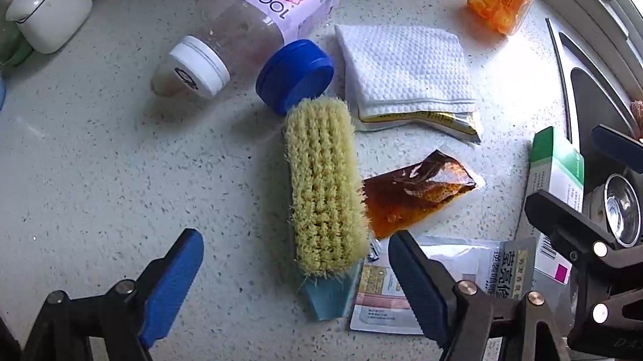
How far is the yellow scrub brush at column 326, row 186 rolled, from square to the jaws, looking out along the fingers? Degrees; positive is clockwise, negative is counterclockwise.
-6
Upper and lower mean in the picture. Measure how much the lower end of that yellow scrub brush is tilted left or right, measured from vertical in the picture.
7 deg right
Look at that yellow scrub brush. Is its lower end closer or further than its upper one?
closer
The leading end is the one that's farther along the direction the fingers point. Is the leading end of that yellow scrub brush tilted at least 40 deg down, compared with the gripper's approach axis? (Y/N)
N
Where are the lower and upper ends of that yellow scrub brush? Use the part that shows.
column 336, row 277 and column 314, row 96
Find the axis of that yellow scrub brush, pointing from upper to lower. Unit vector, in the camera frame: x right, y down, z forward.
[0.12, 0.97, -0.21]
